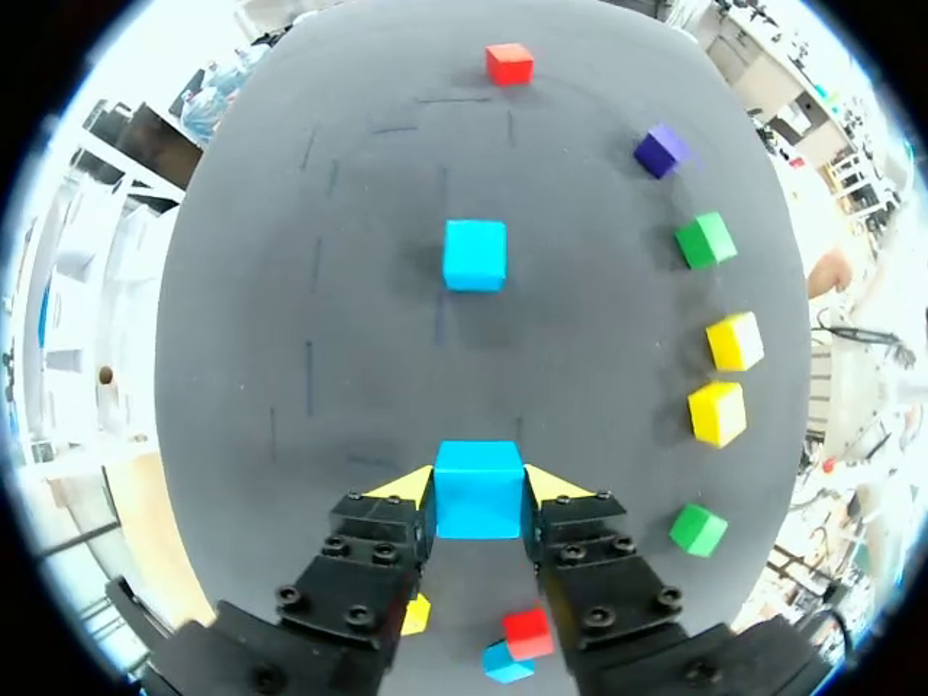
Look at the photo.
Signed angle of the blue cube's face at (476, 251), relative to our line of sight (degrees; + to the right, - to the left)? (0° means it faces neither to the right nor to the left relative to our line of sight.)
-1
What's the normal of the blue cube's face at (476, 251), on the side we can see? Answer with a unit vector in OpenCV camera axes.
(-0.06, -0.07, -1.00)
